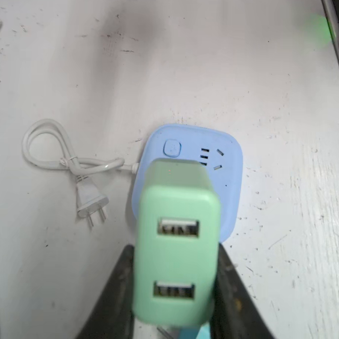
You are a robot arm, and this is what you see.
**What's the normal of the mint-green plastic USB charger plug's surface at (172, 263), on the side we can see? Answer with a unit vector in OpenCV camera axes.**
x=-0.01, y=0.25, z=-0.97

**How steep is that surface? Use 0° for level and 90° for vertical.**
30°.

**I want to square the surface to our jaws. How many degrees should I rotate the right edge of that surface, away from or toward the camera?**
Turn it 1° away from the camera.

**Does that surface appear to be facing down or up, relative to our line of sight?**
Down.

